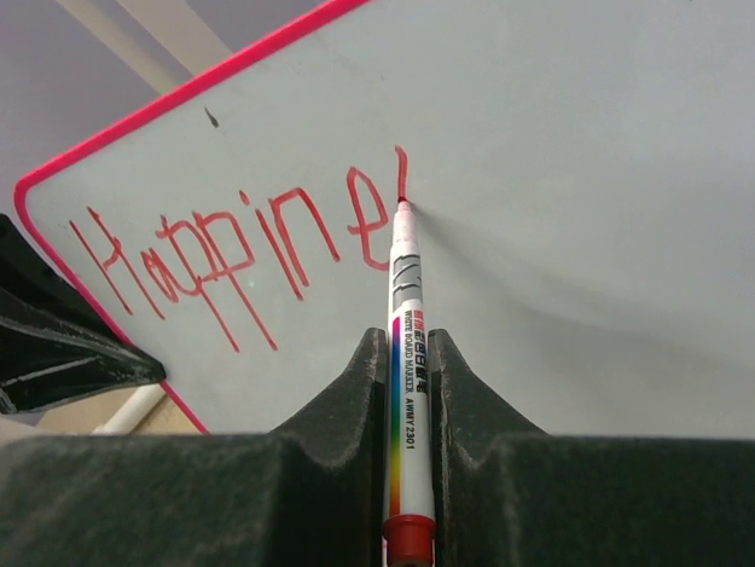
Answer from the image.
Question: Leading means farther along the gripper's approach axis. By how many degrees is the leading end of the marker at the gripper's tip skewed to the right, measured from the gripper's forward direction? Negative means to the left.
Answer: -2

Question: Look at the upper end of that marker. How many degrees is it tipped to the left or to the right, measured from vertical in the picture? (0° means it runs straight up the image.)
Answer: 1 deg to the left.

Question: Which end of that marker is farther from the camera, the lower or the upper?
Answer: The upper end.

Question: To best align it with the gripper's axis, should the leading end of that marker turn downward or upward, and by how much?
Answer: Turn it 13 deg upward.

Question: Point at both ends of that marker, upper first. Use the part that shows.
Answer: (403, 198) and (412, 566)

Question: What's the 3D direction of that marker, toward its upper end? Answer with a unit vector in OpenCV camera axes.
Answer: [0.03, -0.56, 0.83]

